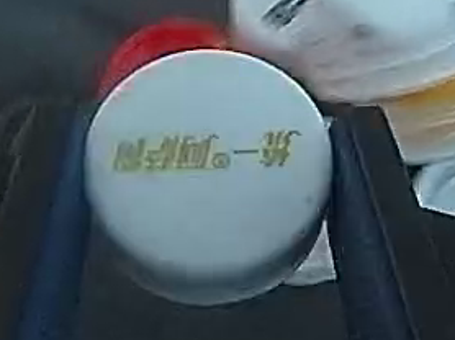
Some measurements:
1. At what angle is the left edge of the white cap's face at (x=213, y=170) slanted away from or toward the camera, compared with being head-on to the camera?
1 degree away from the camera
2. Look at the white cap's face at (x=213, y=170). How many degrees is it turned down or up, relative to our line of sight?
19 degrees up
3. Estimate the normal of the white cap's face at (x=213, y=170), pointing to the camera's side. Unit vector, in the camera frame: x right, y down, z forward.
[-0.01, -0.33, -0.94]
